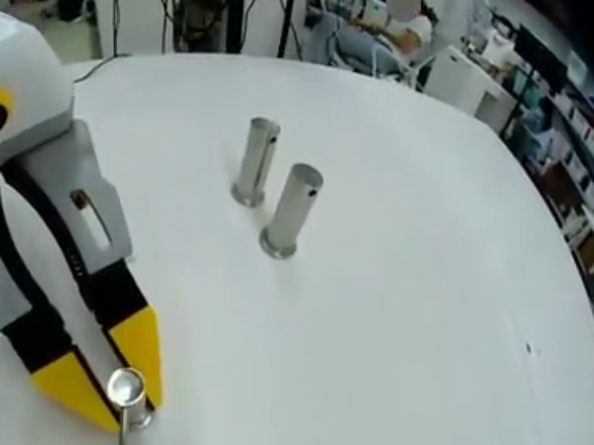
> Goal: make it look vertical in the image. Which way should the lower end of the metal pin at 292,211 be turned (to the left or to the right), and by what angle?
Turn it 24° to the right.
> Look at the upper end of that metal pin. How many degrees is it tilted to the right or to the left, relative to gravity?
0°.
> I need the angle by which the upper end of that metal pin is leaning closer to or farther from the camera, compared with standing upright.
0°.
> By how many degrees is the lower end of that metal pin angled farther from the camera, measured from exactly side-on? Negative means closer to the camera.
42
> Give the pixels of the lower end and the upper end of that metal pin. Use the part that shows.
270,255 and 311,166
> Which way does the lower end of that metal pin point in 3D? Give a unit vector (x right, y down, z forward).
x=-0.35, y=0.65, z=0.67
